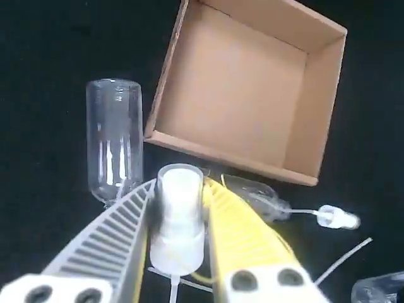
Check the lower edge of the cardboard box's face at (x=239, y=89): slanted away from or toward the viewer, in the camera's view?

Toward

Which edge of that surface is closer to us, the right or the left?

Left

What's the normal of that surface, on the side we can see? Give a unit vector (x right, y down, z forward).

[0.29, -0.08, -0.95]

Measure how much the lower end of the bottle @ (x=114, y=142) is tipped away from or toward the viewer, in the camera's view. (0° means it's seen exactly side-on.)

2 degrees toward

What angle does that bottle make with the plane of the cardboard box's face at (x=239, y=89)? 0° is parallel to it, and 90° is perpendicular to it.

4 degrees

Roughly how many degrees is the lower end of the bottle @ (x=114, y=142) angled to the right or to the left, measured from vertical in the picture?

1 degree left

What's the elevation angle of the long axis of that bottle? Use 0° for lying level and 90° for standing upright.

4 degrees

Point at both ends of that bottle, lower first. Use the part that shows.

(x=113, y=205) and (x=115, y=78)

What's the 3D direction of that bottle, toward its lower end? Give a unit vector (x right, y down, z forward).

[-0.01, 1.00, -0.01]

